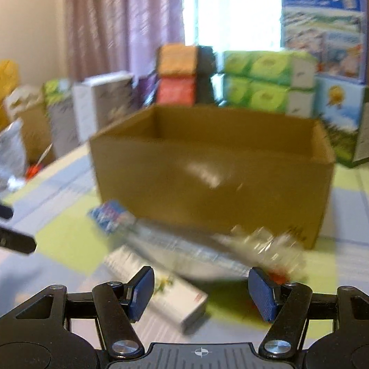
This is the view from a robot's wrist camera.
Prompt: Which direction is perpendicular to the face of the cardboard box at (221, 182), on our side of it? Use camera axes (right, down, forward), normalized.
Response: x=-0.35, y=0.48, z=-0.81

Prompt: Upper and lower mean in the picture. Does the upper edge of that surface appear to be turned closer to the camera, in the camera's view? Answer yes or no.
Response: yes

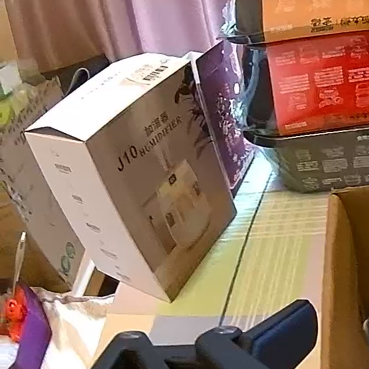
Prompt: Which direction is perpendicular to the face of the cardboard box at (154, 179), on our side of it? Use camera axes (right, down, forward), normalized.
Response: x=0.71, y=0.13, z=-0.70

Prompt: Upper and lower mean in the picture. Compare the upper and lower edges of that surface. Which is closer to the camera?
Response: the upper edge

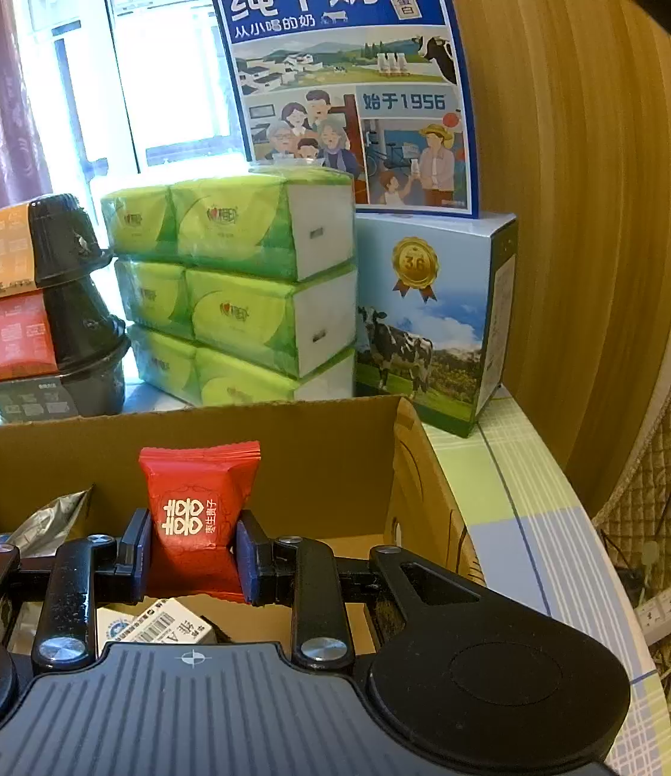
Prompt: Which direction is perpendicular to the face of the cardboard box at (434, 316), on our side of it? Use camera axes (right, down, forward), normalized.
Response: x=-0.54, y=0.43, z=-0.72

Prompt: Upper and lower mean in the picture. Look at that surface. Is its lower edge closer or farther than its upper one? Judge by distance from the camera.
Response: farther

